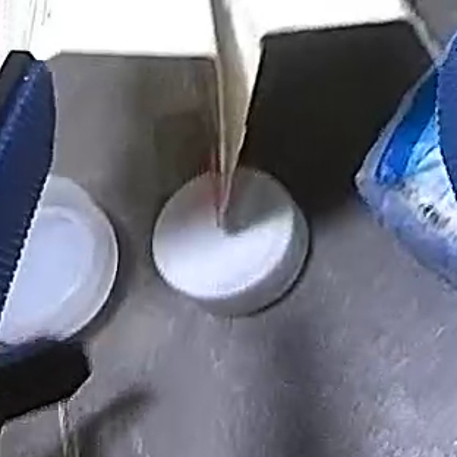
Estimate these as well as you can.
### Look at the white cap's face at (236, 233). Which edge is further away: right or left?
the left edge

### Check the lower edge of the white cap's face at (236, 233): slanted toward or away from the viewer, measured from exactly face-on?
toward the viewer

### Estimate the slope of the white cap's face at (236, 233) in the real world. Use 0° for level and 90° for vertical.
3°

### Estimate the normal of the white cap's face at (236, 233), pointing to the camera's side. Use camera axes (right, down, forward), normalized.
[-0.38, -0.37, -0.85]

